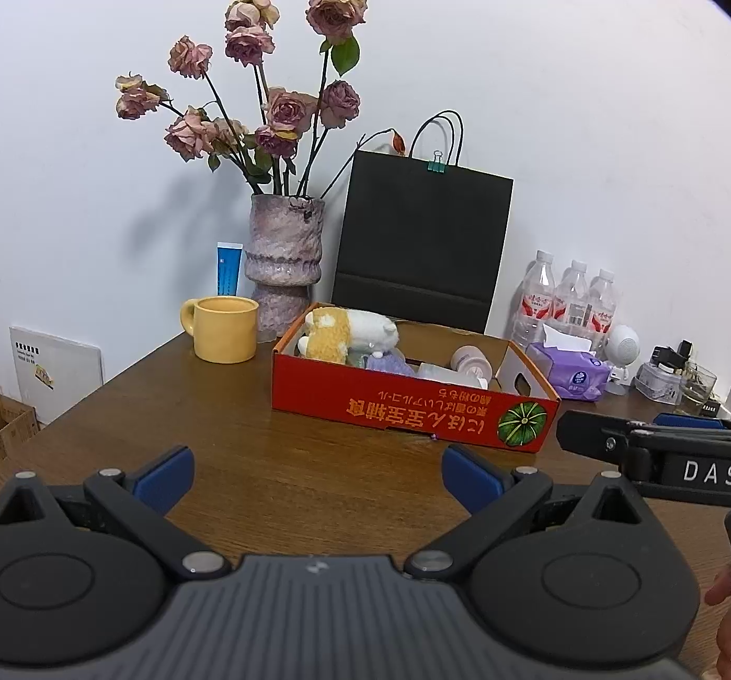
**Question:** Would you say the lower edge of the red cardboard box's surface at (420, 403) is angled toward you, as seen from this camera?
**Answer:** No

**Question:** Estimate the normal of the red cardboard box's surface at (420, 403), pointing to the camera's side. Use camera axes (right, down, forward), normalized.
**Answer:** (-0.07, 0.35, -0.93)

